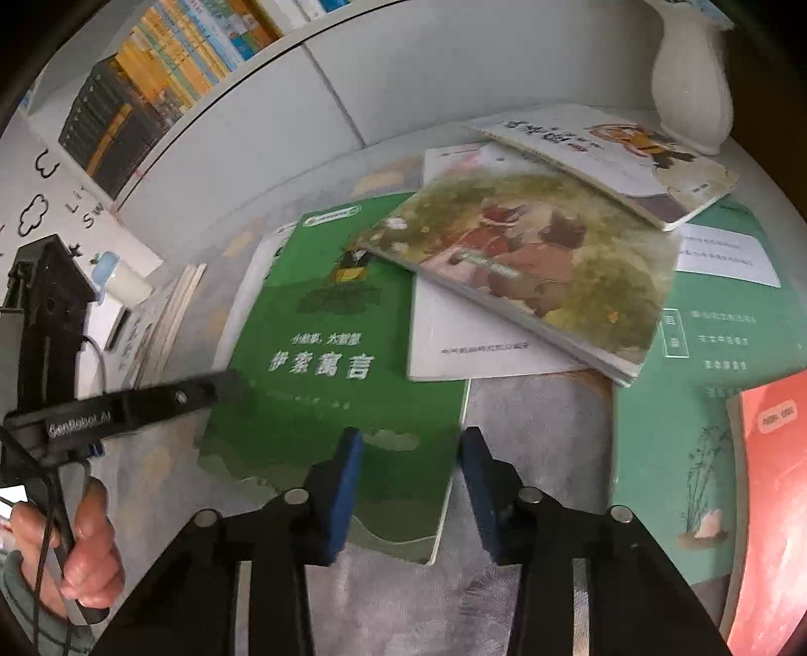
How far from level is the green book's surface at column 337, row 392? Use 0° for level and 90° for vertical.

4 deg

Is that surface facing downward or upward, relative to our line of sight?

Upward

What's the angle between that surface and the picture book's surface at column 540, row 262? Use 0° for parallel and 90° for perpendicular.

3 deg

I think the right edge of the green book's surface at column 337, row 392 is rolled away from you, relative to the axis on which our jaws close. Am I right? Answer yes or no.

No

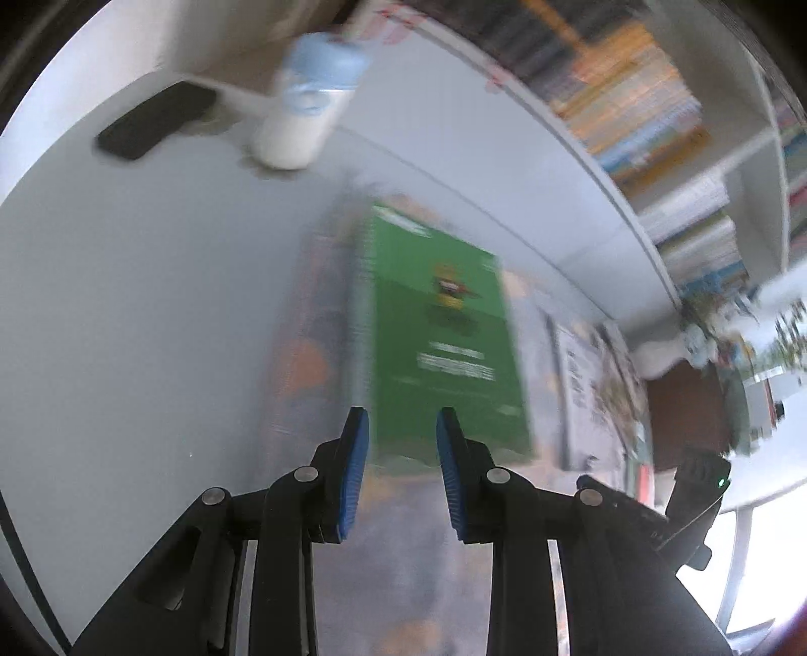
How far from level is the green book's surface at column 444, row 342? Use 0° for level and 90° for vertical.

2 deg

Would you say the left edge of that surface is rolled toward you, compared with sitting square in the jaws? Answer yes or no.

Yes

